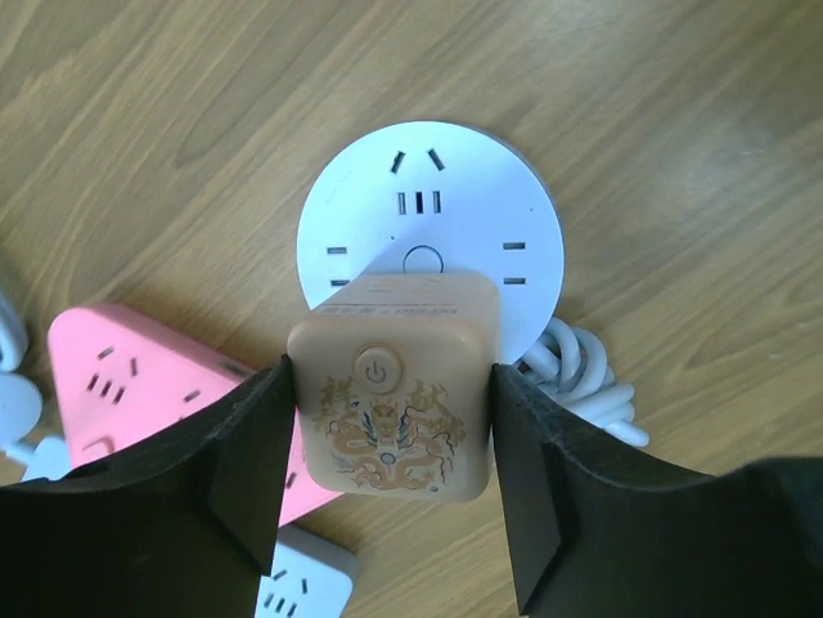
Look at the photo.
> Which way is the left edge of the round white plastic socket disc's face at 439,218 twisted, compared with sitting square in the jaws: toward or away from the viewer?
Away from the viewer.
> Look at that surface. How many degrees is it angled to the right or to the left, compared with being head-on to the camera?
7° to the left.
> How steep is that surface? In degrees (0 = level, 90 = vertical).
2°.
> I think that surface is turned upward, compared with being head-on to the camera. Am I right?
No.
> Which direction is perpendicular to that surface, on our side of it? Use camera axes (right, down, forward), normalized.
(-0.18, 0.33, -0.93)
